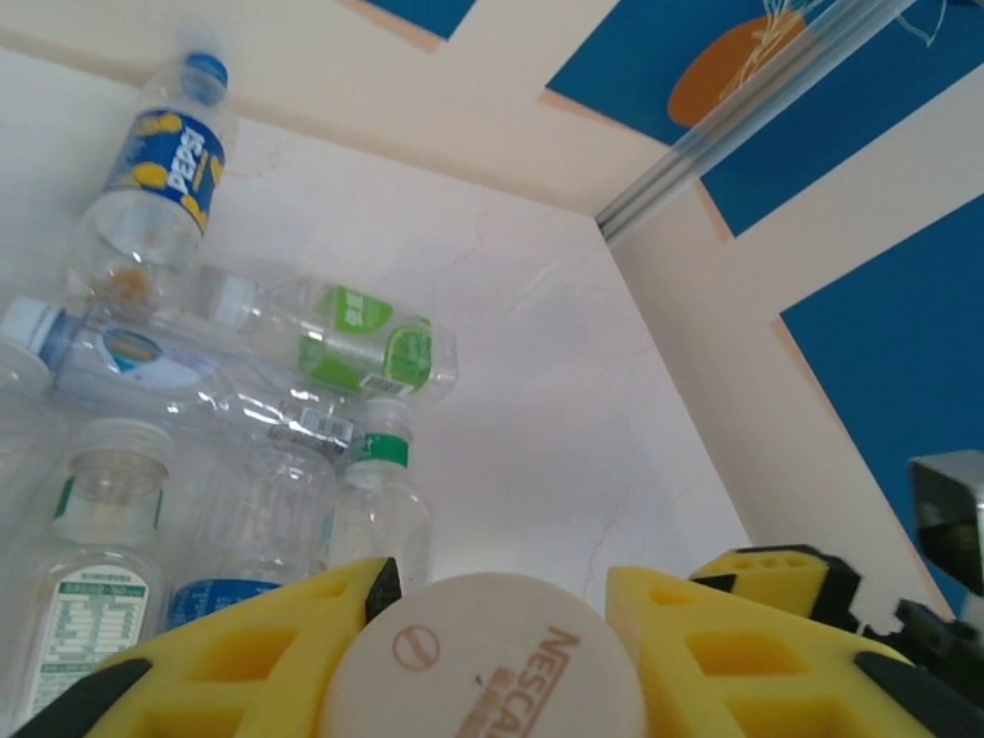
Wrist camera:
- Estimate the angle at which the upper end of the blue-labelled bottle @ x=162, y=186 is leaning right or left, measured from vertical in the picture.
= 18 degrees right
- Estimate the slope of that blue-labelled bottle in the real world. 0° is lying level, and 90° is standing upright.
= 1 degree
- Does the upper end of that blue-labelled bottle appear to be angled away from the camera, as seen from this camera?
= yep
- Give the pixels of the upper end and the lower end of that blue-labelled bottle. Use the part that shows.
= x=206, y=52 and x=120, y=314
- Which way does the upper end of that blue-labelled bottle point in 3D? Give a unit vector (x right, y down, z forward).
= (-0.08, -0.84, 0.54)
